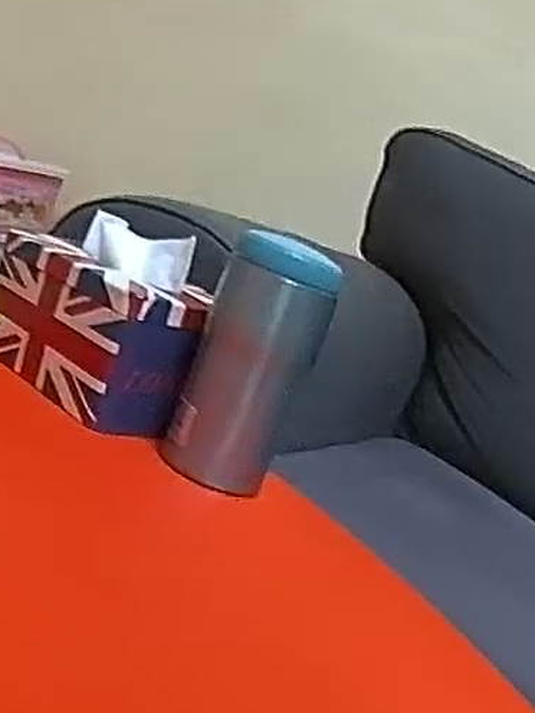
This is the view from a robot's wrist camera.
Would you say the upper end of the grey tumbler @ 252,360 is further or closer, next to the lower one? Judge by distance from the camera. Closer.
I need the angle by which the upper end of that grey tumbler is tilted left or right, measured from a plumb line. 2° left.
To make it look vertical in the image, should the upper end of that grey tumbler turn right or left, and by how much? Turn it 20° left.
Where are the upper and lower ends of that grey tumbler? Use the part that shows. 295,235 and 205,486
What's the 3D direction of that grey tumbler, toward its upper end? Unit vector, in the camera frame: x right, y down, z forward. (0.36, -0.92, -0.17)
